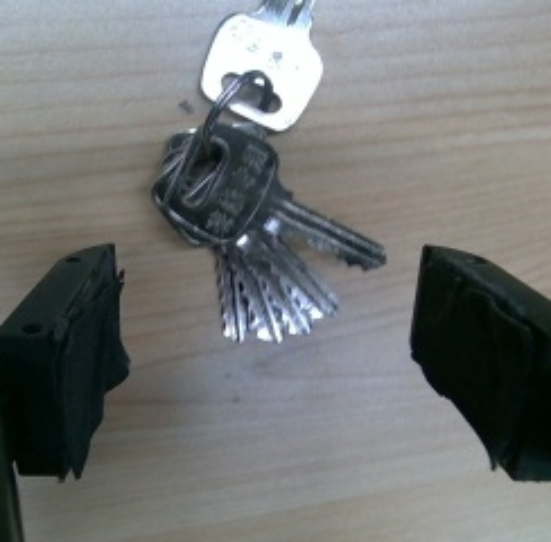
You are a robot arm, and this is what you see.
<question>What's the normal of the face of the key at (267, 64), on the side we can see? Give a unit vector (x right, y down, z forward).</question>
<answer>x=0.25, y=0.28, z=-0.93</answer>
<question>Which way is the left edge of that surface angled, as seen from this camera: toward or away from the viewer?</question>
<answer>toward</answer>
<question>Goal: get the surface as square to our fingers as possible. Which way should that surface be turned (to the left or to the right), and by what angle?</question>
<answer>turn it left by 8°</answer>
